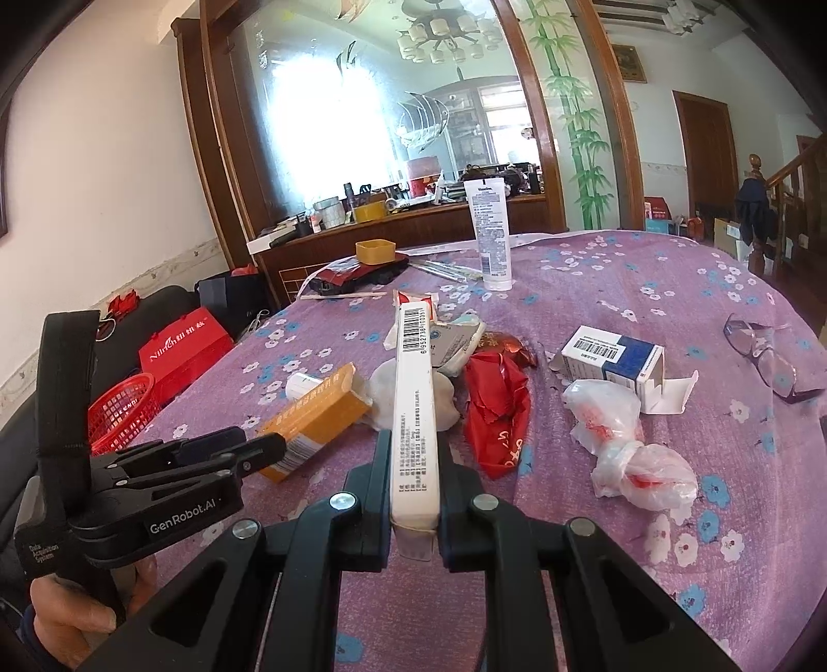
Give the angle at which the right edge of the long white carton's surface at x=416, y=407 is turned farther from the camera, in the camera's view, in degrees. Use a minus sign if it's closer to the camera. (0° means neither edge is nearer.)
-9

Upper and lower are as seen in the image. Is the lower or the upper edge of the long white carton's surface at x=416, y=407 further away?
upper

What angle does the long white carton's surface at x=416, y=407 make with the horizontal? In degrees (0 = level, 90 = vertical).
12 deg

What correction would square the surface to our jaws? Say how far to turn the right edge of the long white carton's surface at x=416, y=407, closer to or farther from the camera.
turn it 8 deg farther from the camera

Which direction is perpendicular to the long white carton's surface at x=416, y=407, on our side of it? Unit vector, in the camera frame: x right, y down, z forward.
[-0.12, -0.79, -0.60]

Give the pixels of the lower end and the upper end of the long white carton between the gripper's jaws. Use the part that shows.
x=415, y=560 and x=415, y=295

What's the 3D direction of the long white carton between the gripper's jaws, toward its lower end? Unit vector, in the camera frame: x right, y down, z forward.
[0.00, 0.62, -0.79]

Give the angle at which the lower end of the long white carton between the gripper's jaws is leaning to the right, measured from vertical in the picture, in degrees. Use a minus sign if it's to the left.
0

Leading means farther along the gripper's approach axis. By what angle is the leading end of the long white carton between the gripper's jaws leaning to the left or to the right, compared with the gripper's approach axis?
1 deg right

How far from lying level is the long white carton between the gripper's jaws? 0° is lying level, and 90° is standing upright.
11 deg

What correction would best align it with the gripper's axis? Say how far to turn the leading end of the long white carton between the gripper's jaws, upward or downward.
turn it 27 deg down

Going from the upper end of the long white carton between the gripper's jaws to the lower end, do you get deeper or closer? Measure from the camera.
closer

